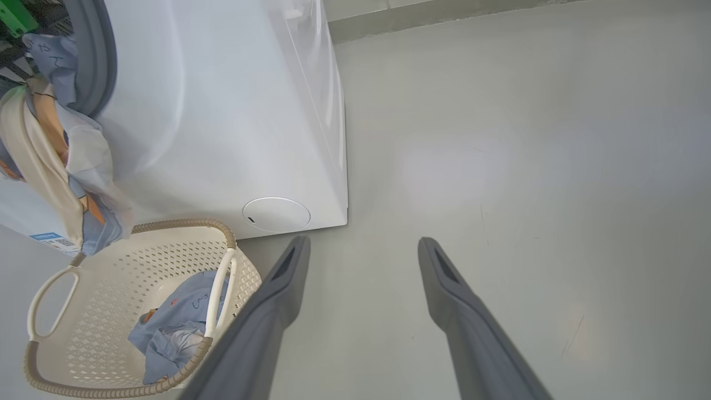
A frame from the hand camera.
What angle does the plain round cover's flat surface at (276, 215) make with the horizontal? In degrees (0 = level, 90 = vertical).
89°
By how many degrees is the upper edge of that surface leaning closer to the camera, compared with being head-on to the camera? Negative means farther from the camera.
58
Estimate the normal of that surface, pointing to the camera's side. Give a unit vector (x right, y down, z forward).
[0.08, 0.81, -0.58]
